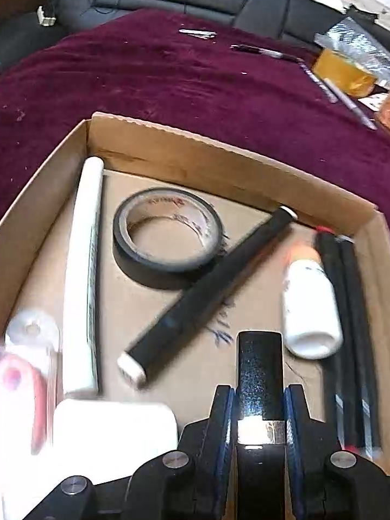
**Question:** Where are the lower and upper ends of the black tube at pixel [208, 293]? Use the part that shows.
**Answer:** [128, 380] and [291, 209]

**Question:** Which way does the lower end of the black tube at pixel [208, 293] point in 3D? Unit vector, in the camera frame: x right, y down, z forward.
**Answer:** [-0.61, 0.55, -0.57]

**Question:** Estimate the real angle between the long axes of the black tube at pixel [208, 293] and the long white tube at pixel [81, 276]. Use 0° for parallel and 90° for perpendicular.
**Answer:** 46°

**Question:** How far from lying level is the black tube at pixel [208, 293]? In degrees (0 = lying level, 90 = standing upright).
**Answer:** 0°

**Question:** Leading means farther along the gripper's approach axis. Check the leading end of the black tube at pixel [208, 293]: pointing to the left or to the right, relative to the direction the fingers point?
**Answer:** to the right

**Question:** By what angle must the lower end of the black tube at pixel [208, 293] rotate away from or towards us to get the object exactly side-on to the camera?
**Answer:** turn it 37° away from us

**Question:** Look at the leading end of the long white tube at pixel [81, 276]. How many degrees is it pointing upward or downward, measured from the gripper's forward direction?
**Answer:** 50° upward

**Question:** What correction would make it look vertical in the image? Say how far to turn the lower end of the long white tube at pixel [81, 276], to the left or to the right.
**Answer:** turn it 3° to the right

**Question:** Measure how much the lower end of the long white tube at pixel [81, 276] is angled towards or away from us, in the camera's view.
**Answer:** 38° towards us

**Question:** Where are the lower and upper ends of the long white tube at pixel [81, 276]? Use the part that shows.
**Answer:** [83, 397] and [95, 157]

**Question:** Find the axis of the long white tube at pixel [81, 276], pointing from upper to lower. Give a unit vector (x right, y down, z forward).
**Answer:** [0.13, 0.81, -0.57]

